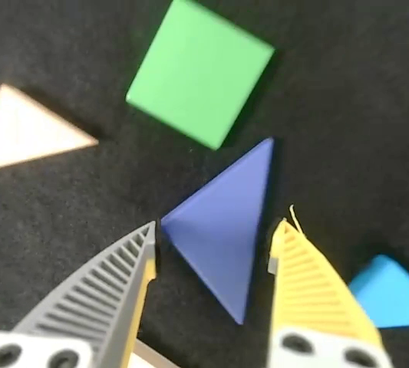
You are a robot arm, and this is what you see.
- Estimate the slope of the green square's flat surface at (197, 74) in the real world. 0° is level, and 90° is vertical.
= 3°
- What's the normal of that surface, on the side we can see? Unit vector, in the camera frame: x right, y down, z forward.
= [0.03, 0.18, -0.98]
